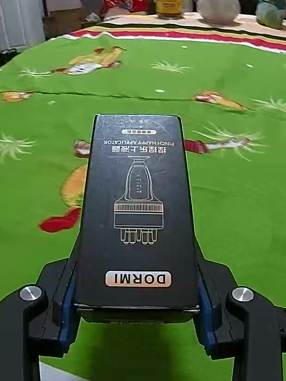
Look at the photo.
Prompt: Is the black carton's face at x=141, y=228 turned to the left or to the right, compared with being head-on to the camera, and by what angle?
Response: 1° right

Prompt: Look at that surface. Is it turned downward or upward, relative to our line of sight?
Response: up

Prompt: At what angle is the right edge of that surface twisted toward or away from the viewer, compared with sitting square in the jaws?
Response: 0°

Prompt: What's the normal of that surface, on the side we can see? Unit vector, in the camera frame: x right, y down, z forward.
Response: (0.03, -0.55, -0.83)

